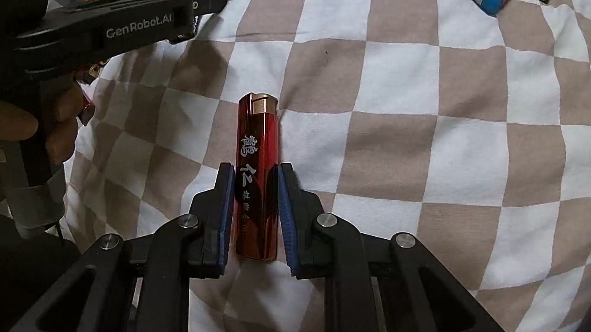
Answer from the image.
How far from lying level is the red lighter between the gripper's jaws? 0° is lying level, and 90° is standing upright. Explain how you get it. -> Ends: lower (x=255, y=260); upper (x=258, y=93)
Axis, upper to lower (right, down, forward): [0.01, 1.00, -0.09]
Up: [-0.29, -0.11, -0.95]
Result: 2°
